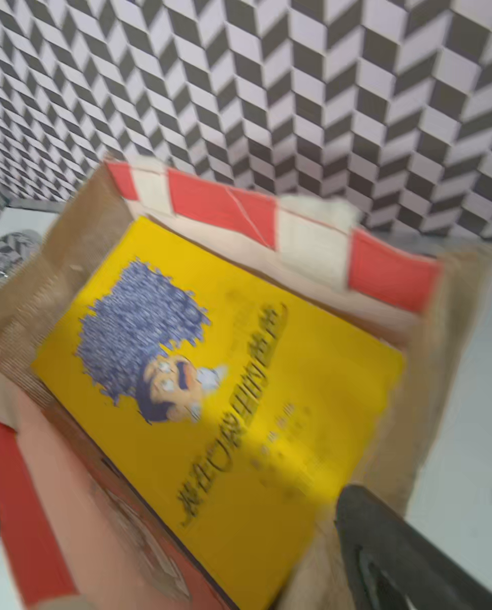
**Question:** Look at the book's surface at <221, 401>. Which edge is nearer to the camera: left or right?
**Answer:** The right edge

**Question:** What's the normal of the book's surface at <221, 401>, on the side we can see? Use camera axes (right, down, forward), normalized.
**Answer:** [-0.11, -0.36, -0.93]

